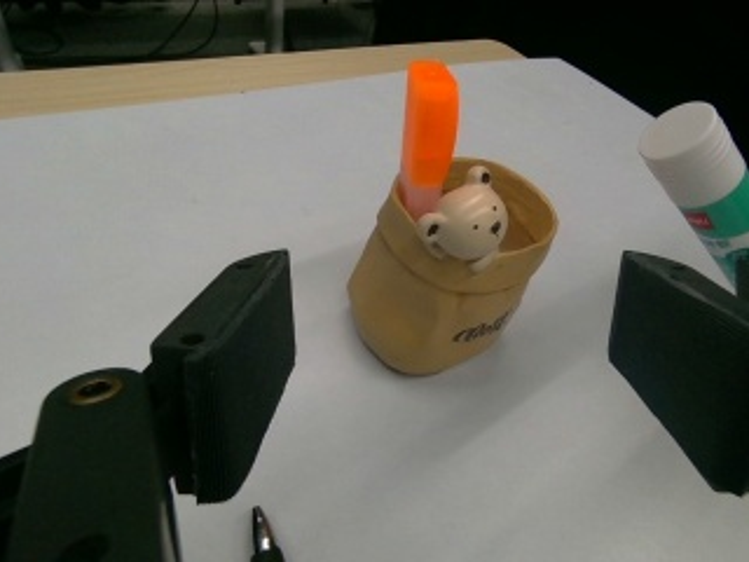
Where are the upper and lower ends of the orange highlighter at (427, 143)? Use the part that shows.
(437, 61) and (416, 219)
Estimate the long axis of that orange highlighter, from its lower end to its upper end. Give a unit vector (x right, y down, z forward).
(0.05, -0.74, -0.67)
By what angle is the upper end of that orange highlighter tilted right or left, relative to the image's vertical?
right by 8°
